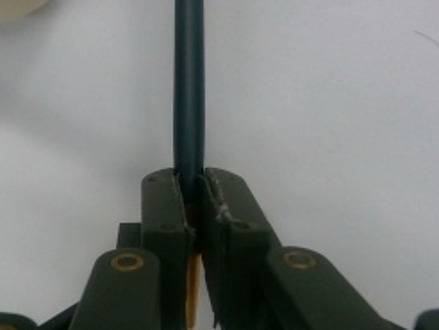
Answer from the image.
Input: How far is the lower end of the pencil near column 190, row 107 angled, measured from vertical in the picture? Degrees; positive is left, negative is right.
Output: 0
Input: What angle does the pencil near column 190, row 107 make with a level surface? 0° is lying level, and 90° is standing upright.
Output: 2 deg
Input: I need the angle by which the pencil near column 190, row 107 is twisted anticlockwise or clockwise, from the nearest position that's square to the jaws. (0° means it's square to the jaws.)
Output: 1 deg anticlockwise
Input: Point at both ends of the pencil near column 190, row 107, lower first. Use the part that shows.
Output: column 190, row 202 and column 190, row 0
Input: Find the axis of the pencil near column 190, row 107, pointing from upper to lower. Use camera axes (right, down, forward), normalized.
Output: [0.00, 1.00, 0.04]
